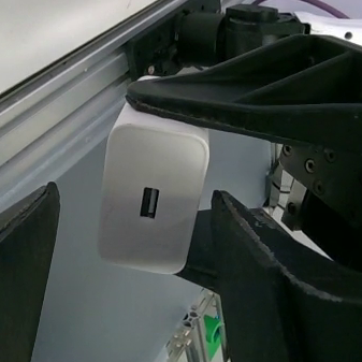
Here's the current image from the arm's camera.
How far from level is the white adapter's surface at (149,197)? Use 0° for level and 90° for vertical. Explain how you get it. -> Normal (right, down, forward): [-0.04, 0.46, -0.89]
Up: [0.85, 0.25, -0.47]
Result: 60°
